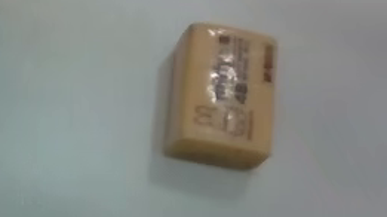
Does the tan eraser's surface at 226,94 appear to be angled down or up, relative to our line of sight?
up
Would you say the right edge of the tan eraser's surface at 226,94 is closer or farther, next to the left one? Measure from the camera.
farther
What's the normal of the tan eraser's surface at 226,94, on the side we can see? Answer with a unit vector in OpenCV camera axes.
[0.29, -0.38, -0.88]
